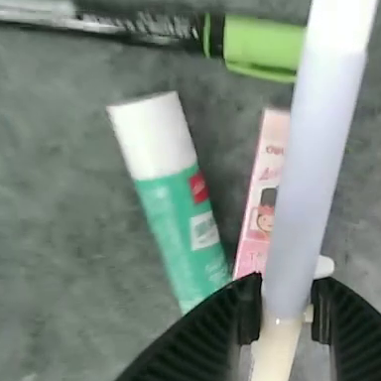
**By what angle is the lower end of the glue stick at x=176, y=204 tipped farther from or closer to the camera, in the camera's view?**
farther by 15 degrees

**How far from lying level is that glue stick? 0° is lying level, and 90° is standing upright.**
1 degree

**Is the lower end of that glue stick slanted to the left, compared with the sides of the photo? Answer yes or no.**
no

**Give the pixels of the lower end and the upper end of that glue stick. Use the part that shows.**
x=207, y=305 and x=142, y=97

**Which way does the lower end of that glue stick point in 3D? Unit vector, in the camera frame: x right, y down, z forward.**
x=0.26, y=0.94, z=0.23

